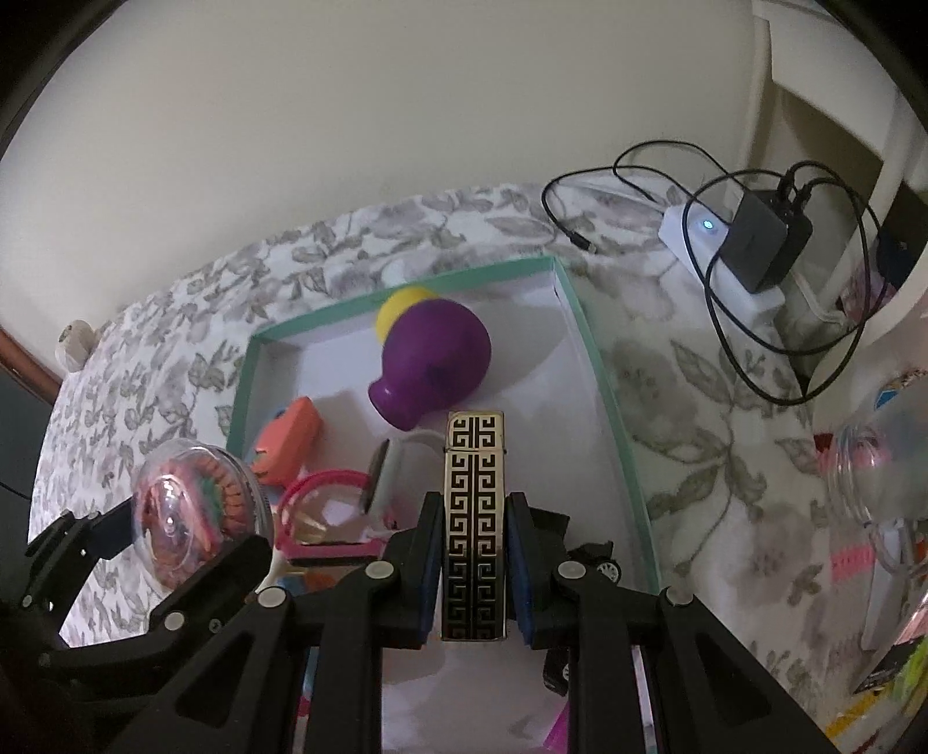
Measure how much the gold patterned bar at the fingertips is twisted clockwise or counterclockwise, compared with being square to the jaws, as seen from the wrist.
Clockwise by 2°.
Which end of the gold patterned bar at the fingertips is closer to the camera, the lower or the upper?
The lower end.
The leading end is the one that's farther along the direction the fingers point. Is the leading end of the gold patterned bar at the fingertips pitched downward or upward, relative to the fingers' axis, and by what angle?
Upward by 48°.
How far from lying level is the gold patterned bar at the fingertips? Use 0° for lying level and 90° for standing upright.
1°.
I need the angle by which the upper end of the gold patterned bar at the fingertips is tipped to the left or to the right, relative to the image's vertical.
To the right by 2°.
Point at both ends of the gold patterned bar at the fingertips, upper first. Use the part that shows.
(476, 411) and (469, 641)
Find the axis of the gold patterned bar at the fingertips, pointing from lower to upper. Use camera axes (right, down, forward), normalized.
(0.04, -0.85, 0.53)
